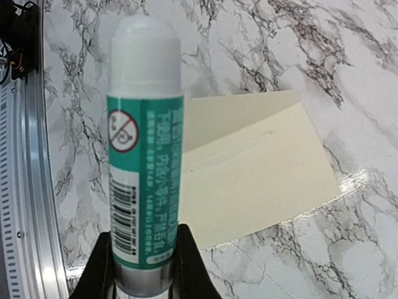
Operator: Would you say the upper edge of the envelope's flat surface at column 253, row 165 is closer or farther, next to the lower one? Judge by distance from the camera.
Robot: farther
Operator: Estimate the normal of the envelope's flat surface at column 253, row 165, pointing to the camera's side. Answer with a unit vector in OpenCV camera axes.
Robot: x=-0.24, y=-0.24, z=-0.94
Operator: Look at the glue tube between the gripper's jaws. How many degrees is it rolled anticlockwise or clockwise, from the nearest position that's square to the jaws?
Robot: clockwise by 1 degree
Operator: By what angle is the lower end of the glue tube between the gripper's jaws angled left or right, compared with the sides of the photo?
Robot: left by 1 degree
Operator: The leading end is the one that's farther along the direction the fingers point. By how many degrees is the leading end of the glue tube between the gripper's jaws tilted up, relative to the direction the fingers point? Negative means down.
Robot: 72
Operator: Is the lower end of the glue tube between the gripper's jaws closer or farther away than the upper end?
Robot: farther away
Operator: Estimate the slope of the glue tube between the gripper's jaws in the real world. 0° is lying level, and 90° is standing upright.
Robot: 30 degrees
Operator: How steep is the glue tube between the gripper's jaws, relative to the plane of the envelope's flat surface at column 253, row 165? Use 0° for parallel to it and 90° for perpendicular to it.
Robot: 30 degrees
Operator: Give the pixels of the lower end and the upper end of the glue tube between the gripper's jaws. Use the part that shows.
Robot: column 142, row 296 and column 146, row 16
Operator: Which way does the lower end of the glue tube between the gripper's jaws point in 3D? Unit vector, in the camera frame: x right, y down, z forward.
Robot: x=-0.06, y=0.95, z=0.30
